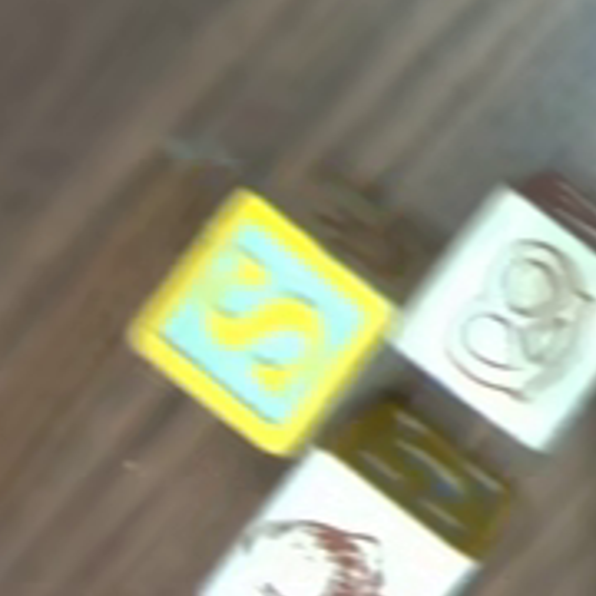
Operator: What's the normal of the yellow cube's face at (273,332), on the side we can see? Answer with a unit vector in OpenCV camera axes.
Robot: x=-0.44, y=0.16, z=-0.89
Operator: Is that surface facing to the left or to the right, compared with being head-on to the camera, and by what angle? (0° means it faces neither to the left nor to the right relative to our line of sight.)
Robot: left by 27 deg
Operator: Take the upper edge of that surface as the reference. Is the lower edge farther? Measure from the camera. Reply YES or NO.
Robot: YES
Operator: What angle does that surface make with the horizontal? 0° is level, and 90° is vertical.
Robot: 0 deg
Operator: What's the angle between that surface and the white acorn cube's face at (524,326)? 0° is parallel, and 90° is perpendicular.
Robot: 0 deg
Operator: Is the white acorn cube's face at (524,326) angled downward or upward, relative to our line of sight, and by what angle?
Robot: down by 11 deg
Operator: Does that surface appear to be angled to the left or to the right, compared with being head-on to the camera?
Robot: left
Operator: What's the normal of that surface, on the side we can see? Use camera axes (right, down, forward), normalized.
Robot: x=-0.43, y=0.16, z=-0.89
